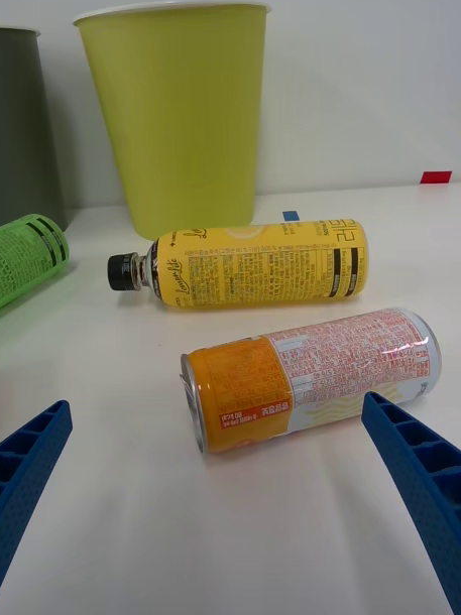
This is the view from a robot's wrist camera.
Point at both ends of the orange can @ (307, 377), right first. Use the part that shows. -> (436, 341) and (189, 409)
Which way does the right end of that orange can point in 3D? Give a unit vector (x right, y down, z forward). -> (0.95, -0.22, 0.22)
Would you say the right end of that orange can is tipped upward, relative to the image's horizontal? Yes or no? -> yes
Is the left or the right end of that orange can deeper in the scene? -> the right end
